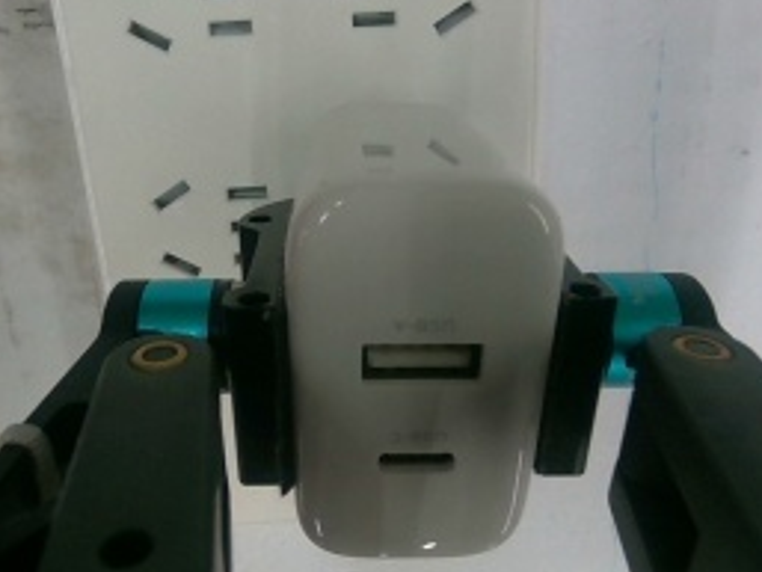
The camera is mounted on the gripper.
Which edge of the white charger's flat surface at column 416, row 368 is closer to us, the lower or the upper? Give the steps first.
Normal (right, down, forward): x=0.07, y=0.39, z=-0.92
Result: the upper edge
